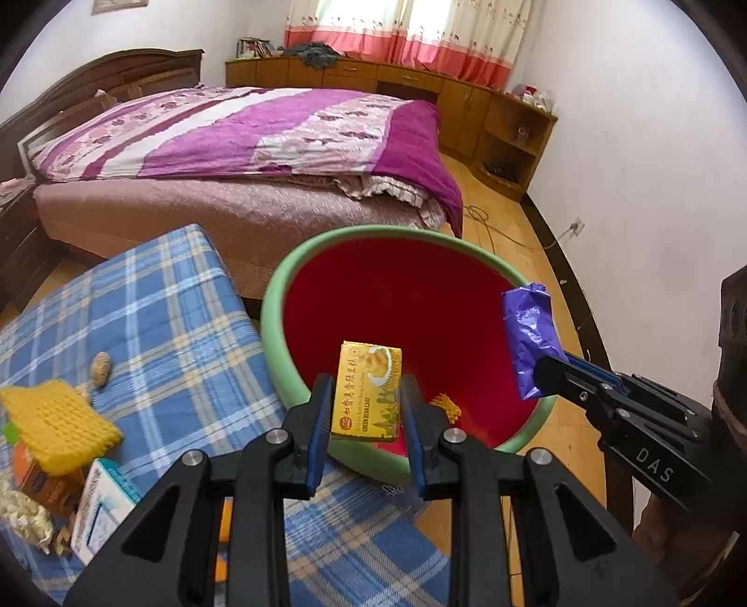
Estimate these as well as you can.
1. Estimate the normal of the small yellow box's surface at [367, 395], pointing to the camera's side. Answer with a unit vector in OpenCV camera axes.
[0.12, -0.49, -0.86]
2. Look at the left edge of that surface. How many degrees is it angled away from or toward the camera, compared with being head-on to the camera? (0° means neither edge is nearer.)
Toward by 6 degrees.
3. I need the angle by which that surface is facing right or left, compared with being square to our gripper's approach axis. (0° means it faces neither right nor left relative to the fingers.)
Right by 7 degrees.
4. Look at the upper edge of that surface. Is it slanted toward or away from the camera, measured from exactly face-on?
Away.
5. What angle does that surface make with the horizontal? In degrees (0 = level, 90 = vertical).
14 degrees.
